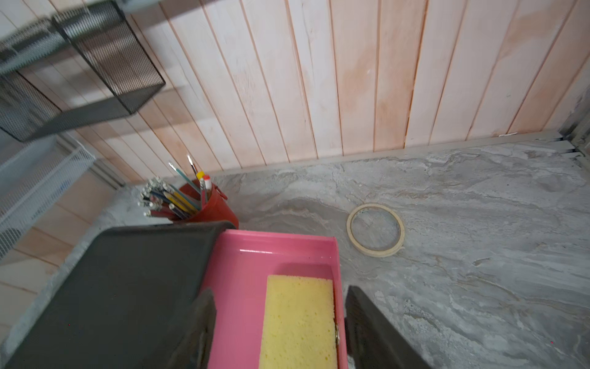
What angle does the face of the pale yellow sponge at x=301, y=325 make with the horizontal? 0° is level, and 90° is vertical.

10°

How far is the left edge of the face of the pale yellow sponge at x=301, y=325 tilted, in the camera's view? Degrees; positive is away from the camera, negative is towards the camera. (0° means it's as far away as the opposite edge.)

3

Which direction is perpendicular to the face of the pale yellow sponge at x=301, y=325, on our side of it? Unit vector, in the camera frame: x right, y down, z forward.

(-0.09, -0.64, -0.76)

